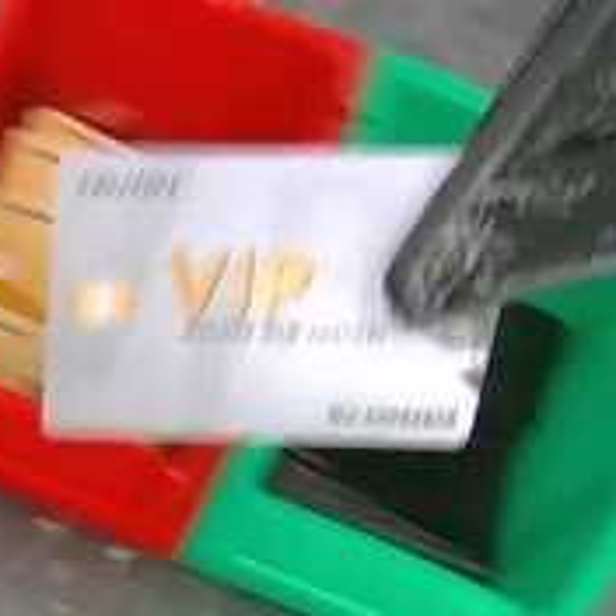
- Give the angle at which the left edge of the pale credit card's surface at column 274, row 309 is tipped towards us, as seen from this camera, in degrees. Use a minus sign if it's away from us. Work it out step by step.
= Normal (right, down, forward): (0.09, 0.10, -0.99)
Result: 4
